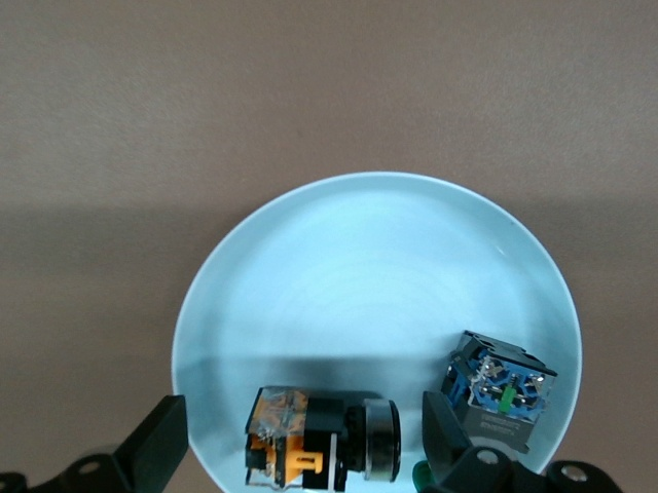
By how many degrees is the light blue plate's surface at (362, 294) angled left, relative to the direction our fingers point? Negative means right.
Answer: 0
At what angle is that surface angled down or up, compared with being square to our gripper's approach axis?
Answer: 6 deg down
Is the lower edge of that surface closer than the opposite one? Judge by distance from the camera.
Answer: no
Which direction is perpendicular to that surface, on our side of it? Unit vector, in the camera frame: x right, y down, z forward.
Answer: (0.00, 0.19, -0.98)
